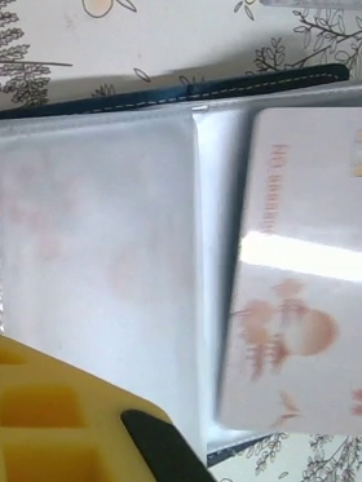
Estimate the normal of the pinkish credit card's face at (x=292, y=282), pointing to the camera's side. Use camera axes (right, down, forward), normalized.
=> x=0.43, y=0.33, z=-0.84
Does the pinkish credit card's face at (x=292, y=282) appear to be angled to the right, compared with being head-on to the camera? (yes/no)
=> yes
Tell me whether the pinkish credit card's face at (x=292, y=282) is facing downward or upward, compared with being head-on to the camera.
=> down
